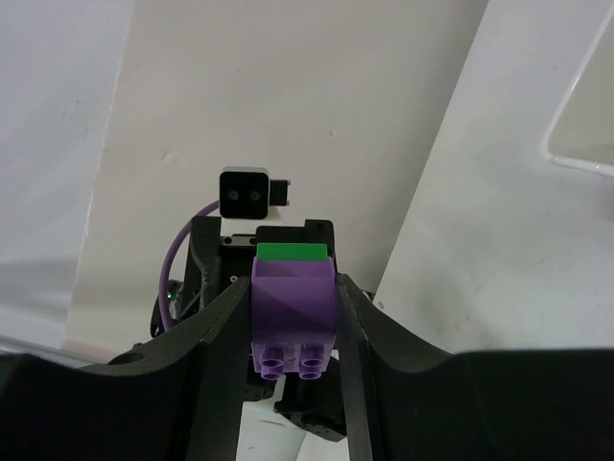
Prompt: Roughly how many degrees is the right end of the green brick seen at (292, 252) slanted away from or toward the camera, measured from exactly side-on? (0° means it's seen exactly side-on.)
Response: away by 4°

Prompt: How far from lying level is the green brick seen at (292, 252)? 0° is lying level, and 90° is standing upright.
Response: 76°

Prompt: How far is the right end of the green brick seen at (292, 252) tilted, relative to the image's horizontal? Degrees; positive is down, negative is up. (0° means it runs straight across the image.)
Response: 2

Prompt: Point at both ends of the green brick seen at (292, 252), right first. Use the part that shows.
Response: (327, 253) and (257, 250)

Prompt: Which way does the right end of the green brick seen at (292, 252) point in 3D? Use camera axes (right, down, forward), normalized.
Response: (0.99, 0.05, 0.11)

